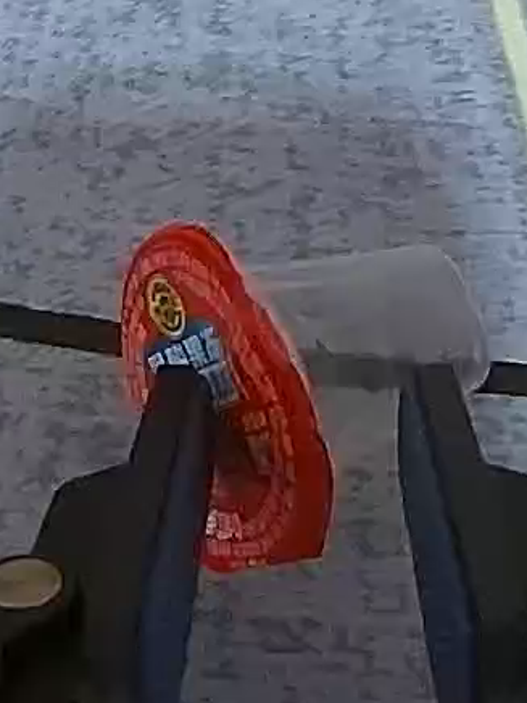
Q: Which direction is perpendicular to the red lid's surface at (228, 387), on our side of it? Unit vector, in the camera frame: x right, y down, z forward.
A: [-0.73, 0.27, -0.63]
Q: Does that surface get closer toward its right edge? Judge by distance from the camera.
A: Yes
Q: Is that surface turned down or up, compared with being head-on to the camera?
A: Down
